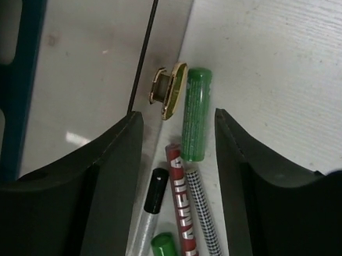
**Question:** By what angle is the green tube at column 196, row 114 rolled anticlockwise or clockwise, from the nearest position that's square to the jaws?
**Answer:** 8° clockwise

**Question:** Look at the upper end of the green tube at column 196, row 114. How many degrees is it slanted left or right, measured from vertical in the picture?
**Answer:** 5° right

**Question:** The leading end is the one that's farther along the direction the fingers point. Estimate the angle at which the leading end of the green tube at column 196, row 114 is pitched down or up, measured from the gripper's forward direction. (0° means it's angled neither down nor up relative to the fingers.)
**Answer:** 47° up

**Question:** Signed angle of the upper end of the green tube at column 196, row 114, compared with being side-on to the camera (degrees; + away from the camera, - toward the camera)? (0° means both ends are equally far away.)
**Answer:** -14

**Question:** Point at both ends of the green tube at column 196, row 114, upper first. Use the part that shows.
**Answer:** column 200, row 68 and column 191, row 161

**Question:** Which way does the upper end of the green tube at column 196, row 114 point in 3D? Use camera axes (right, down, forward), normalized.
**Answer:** x=0.08, y=-0.96, z=-0.28

